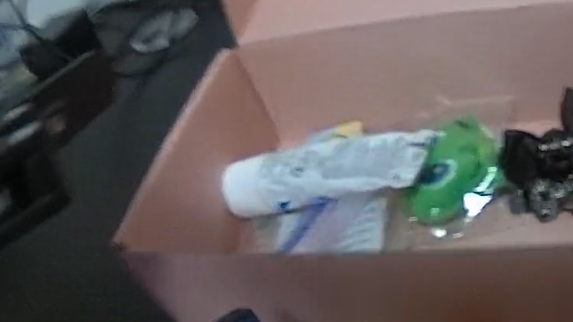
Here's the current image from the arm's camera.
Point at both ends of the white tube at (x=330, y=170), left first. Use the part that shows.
(x=222, y=192) and (x=439, y=149)

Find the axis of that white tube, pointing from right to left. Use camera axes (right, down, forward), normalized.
x=-0.92, y=0.19, z=0.33

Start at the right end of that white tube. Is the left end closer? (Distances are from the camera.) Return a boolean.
false

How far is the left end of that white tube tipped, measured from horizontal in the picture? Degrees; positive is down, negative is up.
11

